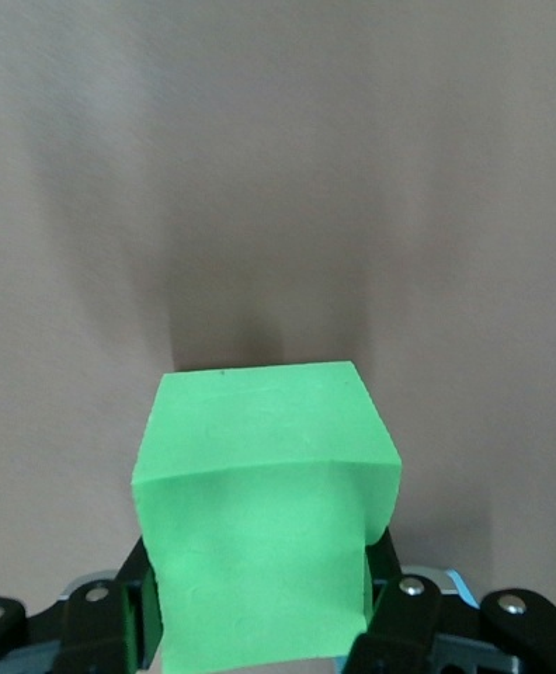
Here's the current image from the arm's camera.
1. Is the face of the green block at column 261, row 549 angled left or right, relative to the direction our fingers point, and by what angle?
7° right.
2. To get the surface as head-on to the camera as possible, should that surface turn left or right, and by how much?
Turn it 5° left.
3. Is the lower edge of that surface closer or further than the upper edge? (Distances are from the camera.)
Further.
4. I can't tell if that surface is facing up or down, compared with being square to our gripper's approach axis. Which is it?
Down.
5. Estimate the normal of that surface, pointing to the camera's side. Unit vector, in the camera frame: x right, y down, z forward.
[0.09, 0.27, -0.96]
